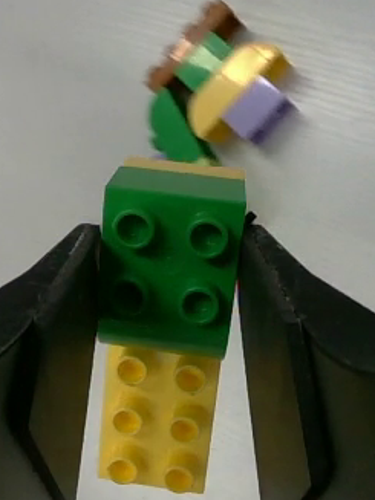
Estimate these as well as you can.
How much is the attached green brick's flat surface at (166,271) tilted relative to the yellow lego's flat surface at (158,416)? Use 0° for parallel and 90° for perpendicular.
7 degrees
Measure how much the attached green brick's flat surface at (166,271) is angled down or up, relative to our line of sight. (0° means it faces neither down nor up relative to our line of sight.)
29 degrees down
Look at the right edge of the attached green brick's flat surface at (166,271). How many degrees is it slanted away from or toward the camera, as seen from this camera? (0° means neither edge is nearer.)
4 degrees toward
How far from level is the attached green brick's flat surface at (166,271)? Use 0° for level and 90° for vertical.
30 degrees
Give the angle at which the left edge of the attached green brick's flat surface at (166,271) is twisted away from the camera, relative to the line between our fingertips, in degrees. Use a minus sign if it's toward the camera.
2
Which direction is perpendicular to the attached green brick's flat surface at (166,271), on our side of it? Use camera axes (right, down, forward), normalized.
(-0.03, 0.45, -0.89)
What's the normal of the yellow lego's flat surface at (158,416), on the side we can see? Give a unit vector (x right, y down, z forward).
(0.05, 0.38, -0.92)
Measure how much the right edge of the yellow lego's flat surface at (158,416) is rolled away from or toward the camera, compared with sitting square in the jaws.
2 degrees away
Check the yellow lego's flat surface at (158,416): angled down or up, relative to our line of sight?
down
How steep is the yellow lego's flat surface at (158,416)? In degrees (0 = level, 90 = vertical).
30 degrees
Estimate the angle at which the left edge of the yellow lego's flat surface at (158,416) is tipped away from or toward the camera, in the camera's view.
1 degree toward
